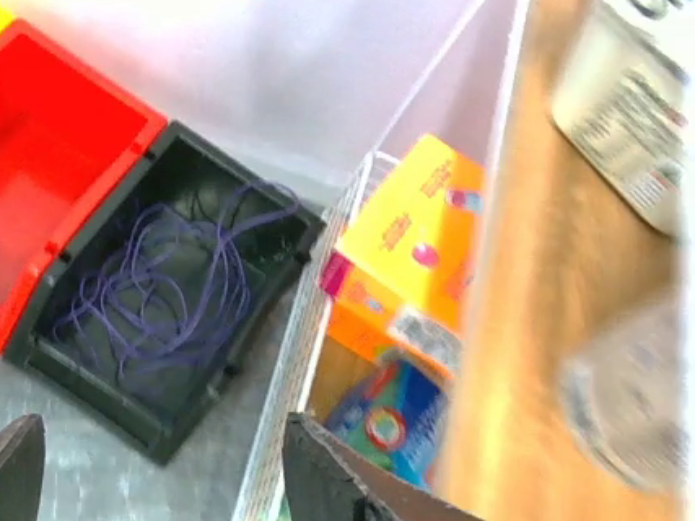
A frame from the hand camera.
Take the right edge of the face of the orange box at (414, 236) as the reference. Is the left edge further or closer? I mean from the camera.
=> Closer
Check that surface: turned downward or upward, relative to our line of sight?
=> Up
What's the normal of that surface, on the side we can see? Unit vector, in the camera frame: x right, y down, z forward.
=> x=0.29, y=-0.48, z=-0.82
